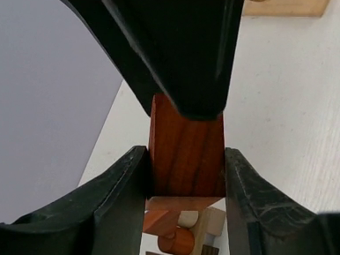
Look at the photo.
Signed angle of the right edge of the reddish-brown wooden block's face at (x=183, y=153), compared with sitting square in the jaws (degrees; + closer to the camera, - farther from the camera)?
-8
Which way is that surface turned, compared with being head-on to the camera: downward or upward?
up
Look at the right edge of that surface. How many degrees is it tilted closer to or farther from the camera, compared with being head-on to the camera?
5 deg farther
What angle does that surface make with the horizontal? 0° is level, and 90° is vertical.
50 deg
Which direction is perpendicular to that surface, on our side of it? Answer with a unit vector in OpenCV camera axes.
[0.05, -0.33, -0.94]
